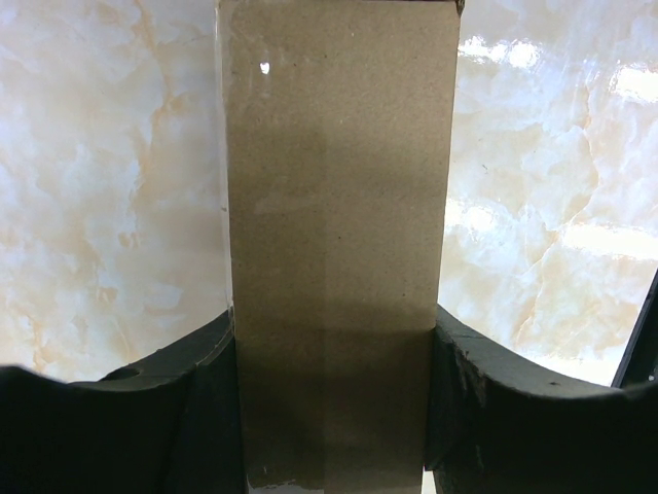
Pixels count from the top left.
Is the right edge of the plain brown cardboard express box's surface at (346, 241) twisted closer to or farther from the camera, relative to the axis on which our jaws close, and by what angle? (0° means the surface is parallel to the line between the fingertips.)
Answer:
5° farther
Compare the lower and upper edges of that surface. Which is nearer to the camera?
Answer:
upper
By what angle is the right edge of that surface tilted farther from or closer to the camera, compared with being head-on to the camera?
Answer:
5° farther
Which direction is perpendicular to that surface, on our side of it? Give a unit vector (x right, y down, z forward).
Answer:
x=0.05, y=0.26, z=-0.96
